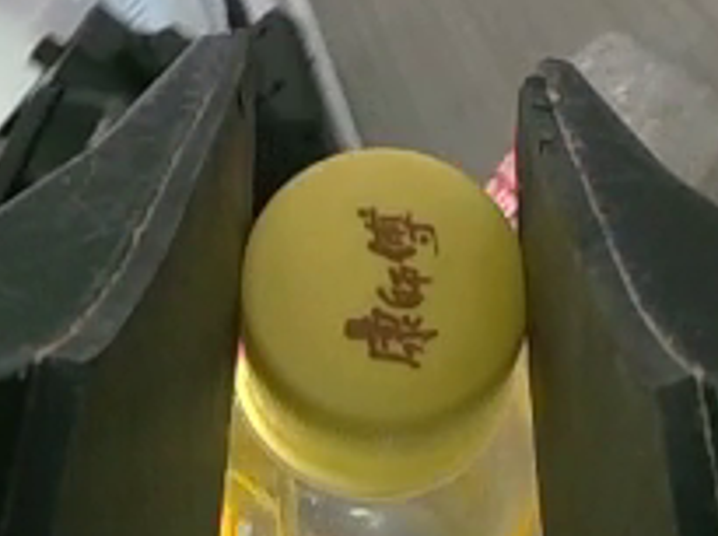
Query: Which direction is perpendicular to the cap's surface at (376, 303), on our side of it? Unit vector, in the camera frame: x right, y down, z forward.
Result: (-0.01, -0.37, -0.93)
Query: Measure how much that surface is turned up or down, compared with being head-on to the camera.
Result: up by 20 degrees
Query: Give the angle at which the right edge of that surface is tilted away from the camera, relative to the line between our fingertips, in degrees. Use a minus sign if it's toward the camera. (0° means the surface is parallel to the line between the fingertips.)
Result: 1
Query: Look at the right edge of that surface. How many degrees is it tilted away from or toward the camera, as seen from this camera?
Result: 0 degrees
